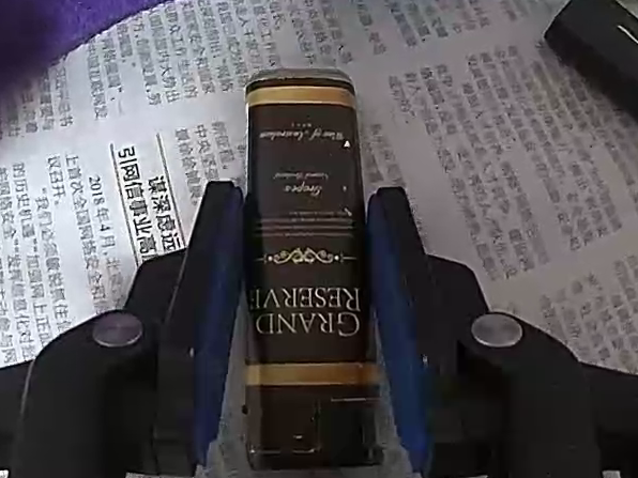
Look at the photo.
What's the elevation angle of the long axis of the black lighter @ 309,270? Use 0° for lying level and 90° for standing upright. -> 1°
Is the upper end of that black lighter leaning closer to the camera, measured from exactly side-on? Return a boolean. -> False
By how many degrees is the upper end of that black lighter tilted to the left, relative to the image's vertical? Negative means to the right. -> 1
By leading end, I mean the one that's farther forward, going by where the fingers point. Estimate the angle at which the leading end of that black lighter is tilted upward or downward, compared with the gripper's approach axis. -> 42° upward
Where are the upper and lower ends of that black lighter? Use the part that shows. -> 304,71 and 313,468
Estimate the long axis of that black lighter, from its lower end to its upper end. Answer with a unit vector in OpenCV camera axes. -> (-0.03, -0.97, 0.25)
